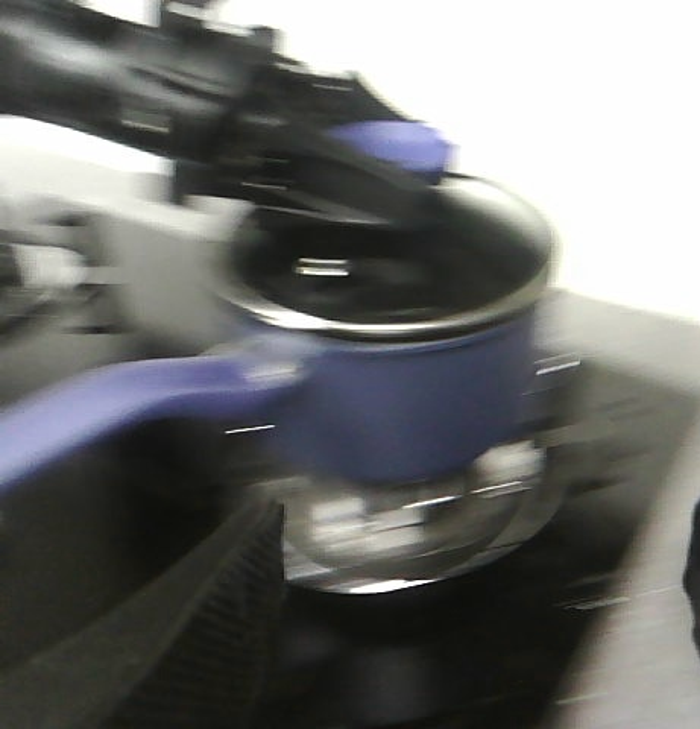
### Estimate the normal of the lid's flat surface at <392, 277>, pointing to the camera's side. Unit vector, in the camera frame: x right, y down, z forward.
[-0.03, -0.81, -0.59]

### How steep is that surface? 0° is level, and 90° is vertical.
3 degrees

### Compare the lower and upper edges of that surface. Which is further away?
the upper edge

